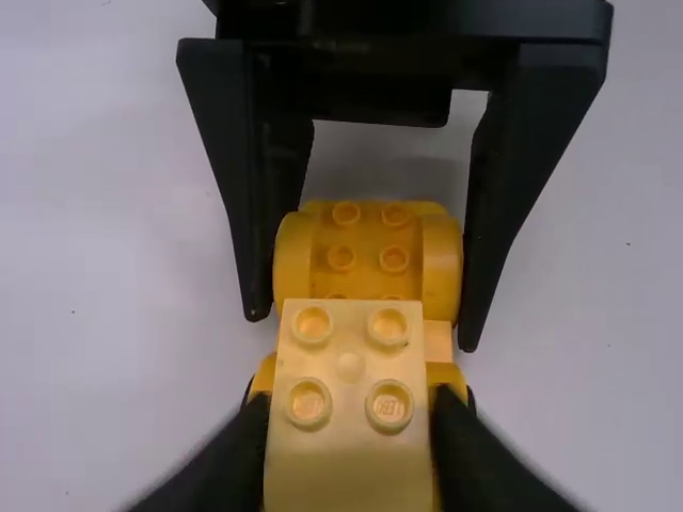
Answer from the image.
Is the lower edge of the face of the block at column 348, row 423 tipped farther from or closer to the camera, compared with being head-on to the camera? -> closer
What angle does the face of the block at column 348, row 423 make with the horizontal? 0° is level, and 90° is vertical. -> 5 degrees
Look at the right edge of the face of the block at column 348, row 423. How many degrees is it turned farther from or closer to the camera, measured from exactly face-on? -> closer by 3 degrees
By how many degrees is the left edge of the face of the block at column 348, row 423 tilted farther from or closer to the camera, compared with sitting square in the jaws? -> farther by 2 degrees
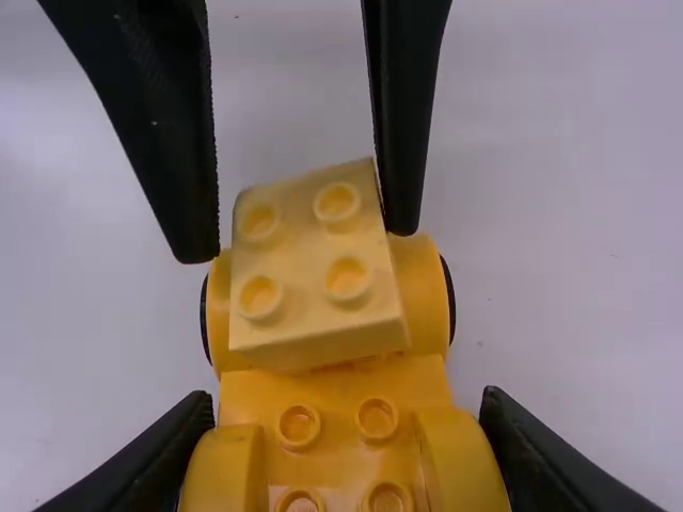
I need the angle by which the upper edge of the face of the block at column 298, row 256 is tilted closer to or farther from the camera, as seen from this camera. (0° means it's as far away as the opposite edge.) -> farther by 25 degrees
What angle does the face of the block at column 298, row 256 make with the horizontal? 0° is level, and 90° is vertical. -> 14 degrees
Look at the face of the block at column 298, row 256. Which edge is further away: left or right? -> left
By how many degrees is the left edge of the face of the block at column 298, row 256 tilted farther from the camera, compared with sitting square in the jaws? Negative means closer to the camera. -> 9
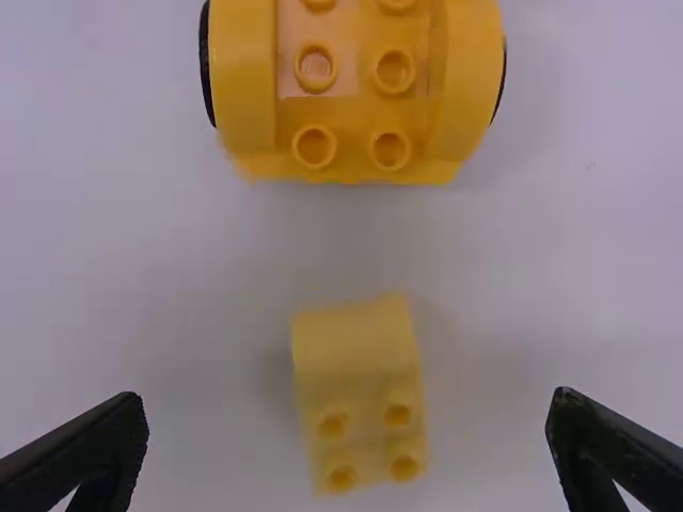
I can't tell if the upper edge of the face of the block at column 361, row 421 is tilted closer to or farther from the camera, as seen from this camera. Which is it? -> closer
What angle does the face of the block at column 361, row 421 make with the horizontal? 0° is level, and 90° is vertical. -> 4 degrees
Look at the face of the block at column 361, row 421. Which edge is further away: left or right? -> right
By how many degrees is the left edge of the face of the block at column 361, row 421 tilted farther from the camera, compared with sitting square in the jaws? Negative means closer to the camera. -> -9
